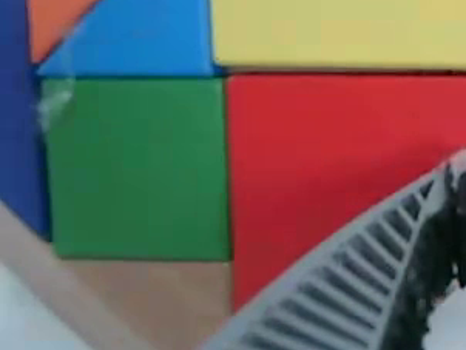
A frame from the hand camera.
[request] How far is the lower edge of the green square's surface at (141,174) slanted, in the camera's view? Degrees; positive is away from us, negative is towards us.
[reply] 16
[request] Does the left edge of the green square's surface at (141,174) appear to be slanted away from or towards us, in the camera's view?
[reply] away
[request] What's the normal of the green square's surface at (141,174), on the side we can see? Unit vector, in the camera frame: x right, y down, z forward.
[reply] [-0.41, 0.24, -0.88]
